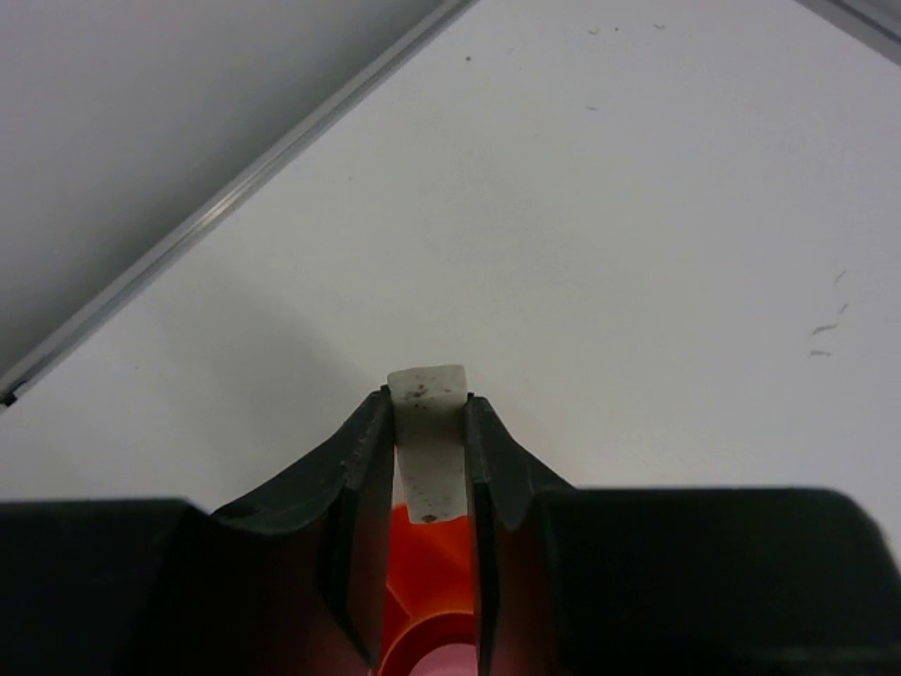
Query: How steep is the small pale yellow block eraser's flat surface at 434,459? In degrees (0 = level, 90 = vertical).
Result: 51 deg
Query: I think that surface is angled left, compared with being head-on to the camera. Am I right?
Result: no
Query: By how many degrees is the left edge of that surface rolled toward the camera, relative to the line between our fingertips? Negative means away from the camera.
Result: 7
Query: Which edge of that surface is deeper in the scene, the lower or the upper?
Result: lower
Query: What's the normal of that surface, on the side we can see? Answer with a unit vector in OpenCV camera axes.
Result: [0.12, 0.54, -0.83]
